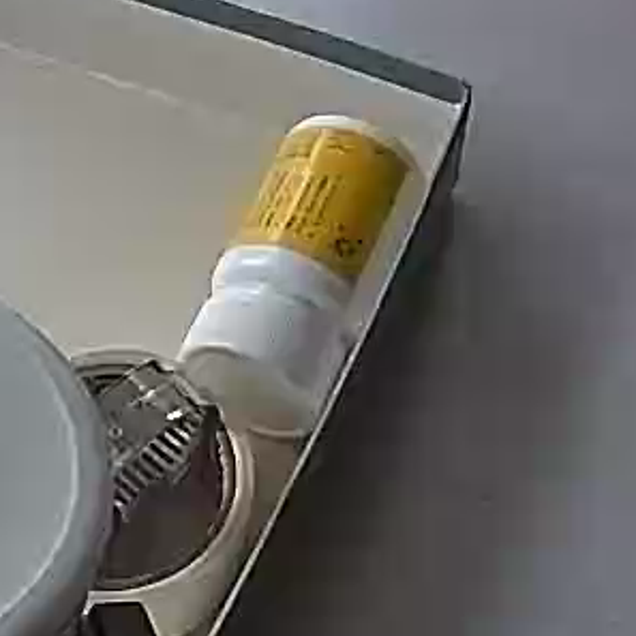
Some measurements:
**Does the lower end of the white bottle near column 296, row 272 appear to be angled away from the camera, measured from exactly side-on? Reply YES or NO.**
NO

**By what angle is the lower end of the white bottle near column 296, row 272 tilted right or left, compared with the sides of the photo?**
left by 23°

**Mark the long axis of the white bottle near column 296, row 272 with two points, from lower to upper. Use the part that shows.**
column 231, row 422 and column 358, row 121

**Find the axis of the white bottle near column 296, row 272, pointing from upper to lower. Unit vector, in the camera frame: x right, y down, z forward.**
x=-0.34, y=0.82, z=-0.46

